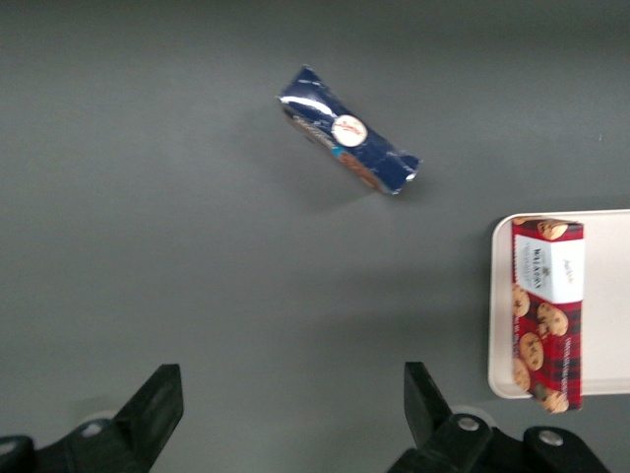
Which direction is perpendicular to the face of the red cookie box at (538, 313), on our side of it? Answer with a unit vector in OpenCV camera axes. x=-1.00, y=0.07, z=0.04
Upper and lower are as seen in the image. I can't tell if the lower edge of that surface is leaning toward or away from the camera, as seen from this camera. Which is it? Away from the camera
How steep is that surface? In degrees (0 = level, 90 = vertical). 88 deg
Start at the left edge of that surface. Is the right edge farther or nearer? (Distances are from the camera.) Nearer
